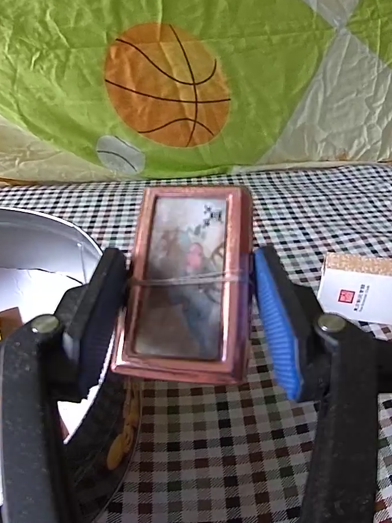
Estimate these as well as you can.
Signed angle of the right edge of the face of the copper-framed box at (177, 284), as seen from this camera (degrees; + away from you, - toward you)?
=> -8
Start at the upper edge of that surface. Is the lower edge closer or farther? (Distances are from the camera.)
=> closer
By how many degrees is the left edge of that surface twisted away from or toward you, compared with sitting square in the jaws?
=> 7 deg away
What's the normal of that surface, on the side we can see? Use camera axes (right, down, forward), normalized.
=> x=-0.09, y=-0.38, z=-0.92
